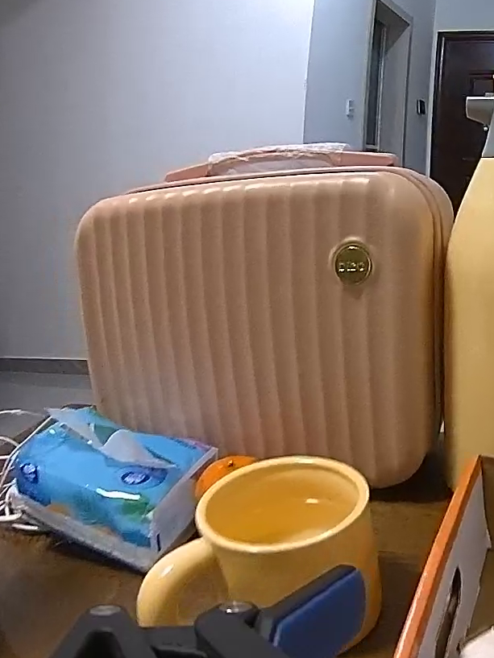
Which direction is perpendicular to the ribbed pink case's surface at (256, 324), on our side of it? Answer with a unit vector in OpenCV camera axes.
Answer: x=-0.45, y=0.25, z=-0.86
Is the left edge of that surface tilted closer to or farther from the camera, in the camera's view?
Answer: Farther from the camera
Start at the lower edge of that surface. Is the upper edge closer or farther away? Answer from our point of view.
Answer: Closer
